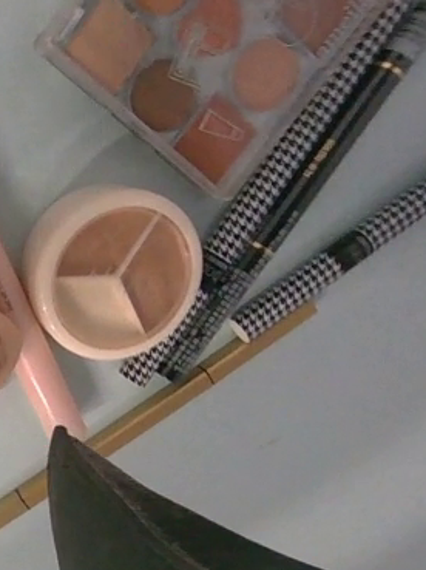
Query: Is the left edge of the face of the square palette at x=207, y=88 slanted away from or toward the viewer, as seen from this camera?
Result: Toward
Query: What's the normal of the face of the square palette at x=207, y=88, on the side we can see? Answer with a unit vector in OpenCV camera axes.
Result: (0.51, 0.27, -0.82)
